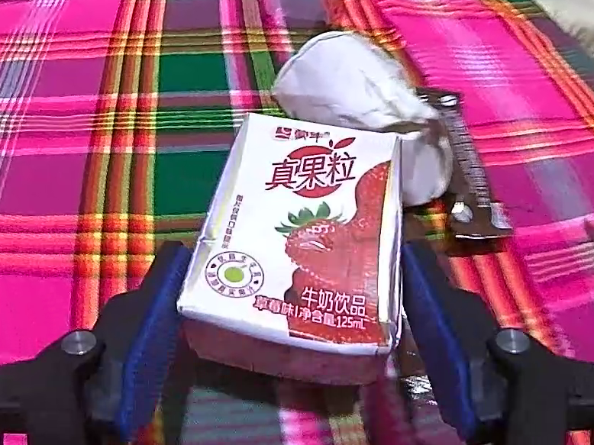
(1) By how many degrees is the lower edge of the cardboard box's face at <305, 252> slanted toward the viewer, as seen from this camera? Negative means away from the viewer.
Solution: 31
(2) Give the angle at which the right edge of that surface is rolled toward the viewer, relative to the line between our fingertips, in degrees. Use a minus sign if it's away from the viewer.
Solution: -3
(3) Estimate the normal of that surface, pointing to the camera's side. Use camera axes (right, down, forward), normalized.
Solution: [0.06, -0.57, -0.82]
